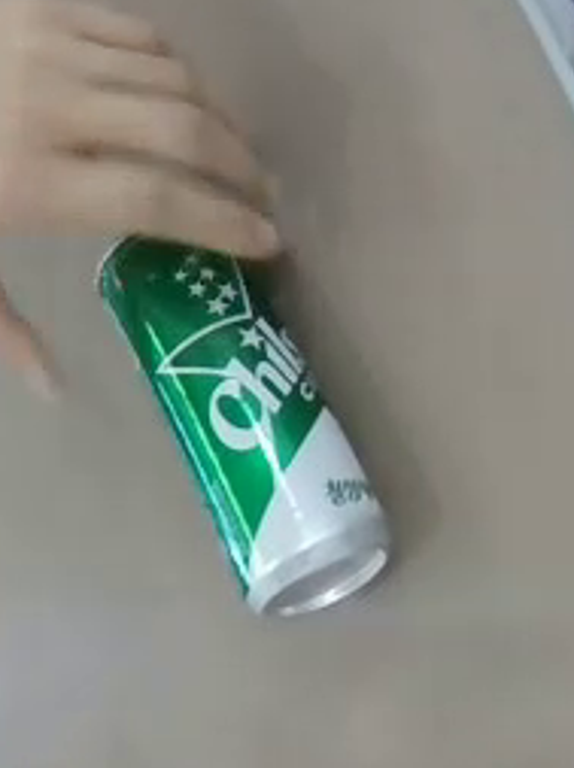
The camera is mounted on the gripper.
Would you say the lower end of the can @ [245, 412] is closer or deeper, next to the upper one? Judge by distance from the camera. Closer
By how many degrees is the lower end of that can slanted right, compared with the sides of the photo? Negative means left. 27
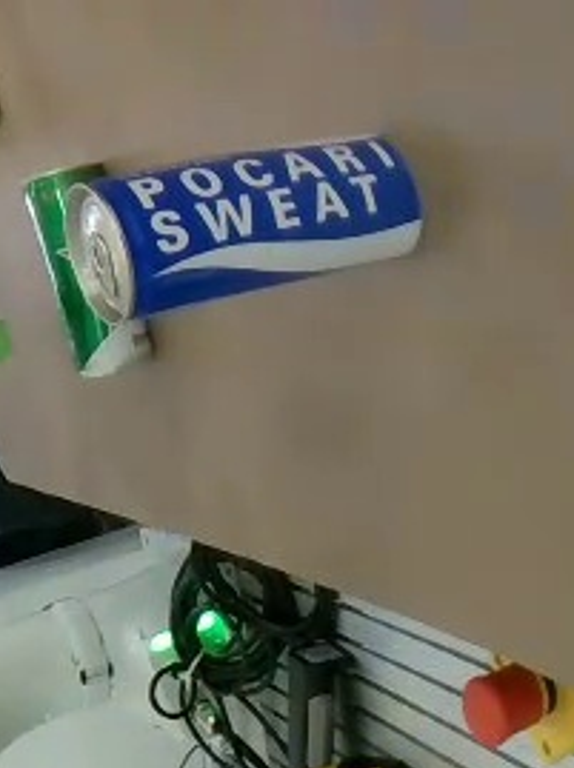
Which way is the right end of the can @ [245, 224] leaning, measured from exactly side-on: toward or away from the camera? Away
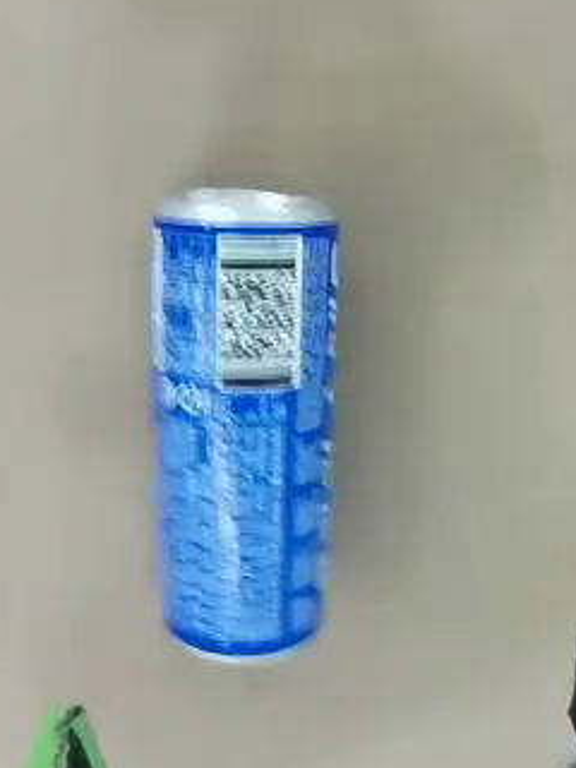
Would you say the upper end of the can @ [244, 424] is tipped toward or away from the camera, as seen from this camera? Toward
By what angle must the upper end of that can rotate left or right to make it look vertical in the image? 0°
